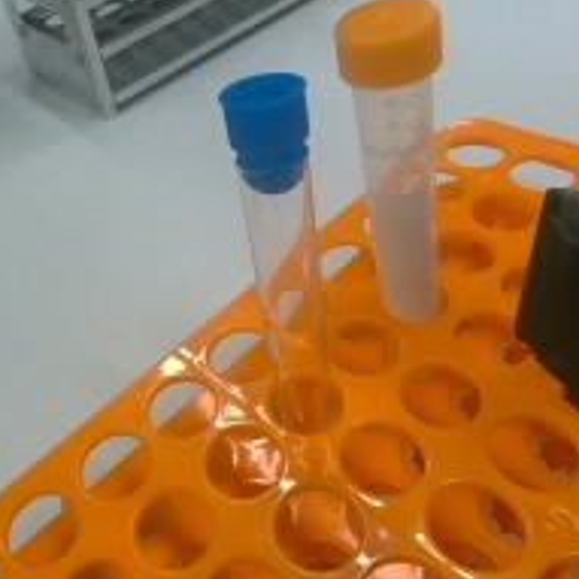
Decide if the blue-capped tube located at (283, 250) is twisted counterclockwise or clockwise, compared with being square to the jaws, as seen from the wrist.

counterclockwise

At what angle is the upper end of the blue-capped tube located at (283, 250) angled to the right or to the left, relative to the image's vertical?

to the left by 9 degrees

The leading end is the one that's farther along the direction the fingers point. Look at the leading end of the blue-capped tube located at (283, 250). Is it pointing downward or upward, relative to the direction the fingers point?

downward

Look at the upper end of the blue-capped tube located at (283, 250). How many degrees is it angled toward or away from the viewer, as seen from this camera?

toward the viewer by 42 degrees

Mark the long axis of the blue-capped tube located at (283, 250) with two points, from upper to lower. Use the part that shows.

(256, 75) and (310, 432)

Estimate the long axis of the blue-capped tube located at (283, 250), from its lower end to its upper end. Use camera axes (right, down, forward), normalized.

(-0.10, -0.74, -0.67)

